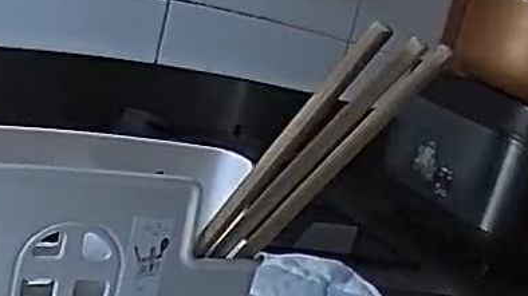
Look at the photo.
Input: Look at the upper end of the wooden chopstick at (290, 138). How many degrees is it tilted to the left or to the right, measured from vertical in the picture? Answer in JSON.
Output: {"direction": "right", "degrees": 40}
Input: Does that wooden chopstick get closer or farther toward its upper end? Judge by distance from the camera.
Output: Closer.
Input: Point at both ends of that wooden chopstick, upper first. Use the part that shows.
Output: (386, 26) and (195, 254)
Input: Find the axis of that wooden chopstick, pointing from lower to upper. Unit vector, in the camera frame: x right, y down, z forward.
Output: (0.54, -0.69, -0.47)
